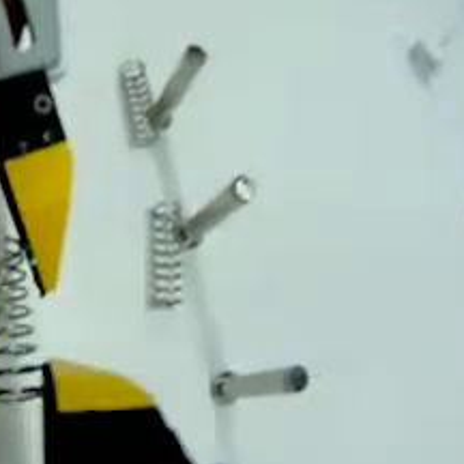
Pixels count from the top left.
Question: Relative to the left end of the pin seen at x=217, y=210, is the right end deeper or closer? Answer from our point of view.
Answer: closer

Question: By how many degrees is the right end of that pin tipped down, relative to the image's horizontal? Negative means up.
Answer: -40

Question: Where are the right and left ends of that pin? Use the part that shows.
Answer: x=253, y=180 and x=181, y=240

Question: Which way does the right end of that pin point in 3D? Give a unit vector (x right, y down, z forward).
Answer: [0.52, -0.35, -0.78]

